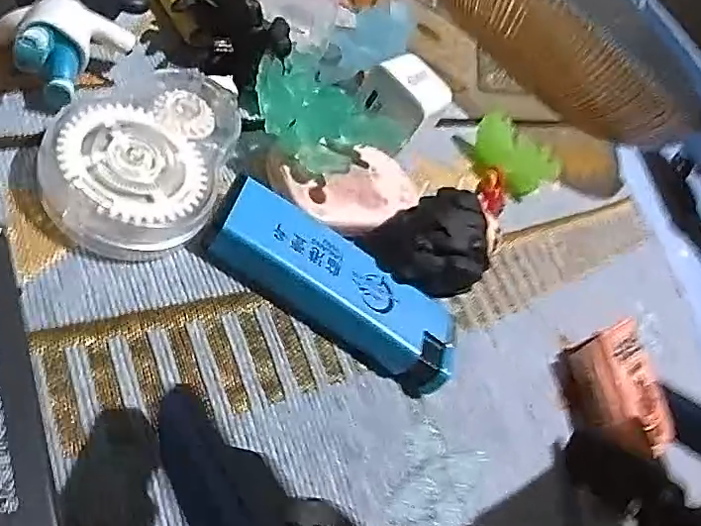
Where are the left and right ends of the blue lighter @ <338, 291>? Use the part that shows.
<216, 214> and <455, 373>
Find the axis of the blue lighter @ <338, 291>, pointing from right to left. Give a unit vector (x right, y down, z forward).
x=-0.82, y=-0.51, z=-0.26
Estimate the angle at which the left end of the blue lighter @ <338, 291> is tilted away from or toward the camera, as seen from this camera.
16° toward the camera.
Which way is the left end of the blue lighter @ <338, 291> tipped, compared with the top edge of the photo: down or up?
Up.
